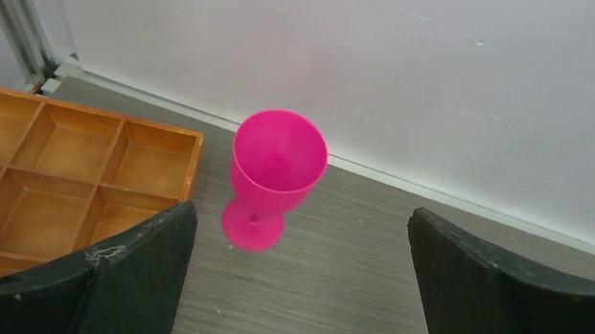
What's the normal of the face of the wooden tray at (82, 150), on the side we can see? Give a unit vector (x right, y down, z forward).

(0.24, -0.49, -0.84)

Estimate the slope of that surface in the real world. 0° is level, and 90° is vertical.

1 degree.

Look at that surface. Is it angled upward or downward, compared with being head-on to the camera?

Upward.

